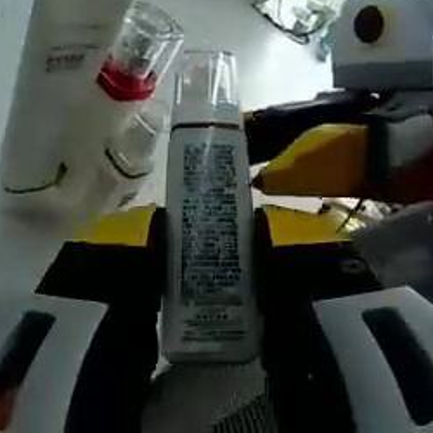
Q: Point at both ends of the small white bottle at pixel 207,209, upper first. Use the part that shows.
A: 202,52 and 211,362
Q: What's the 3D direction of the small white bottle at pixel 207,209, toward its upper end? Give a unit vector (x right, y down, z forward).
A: (-0.04, -0.89, 0.45)
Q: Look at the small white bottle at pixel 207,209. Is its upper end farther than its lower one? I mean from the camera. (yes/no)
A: yes
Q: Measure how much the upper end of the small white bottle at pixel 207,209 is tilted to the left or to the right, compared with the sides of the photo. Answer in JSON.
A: {"direction": "left", "degrees": 2}
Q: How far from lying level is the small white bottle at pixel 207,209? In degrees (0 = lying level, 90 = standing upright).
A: 10 degrees
